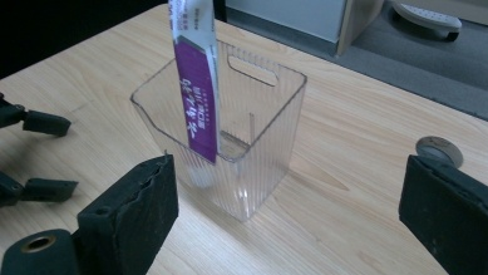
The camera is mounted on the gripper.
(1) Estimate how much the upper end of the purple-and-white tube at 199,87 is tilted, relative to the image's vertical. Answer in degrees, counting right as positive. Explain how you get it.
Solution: Ends: upper 190,0; lower 207,164
Result: -6
